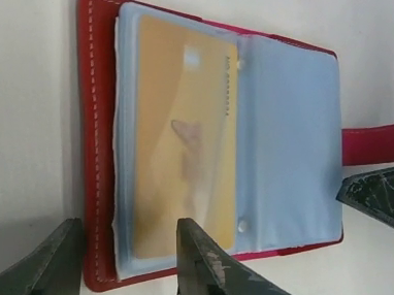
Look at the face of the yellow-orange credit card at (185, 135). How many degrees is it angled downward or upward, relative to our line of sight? upward by 4 degrees
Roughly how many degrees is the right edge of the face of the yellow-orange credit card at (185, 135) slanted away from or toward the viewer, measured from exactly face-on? away from the viewer by 44 degrees
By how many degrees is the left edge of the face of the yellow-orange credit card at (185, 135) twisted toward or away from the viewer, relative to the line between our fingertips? toward the viewer by 37 degrees
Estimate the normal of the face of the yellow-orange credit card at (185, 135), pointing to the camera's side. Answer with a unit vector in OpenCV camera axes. x=0.71, y=-0.03, z=-0.70
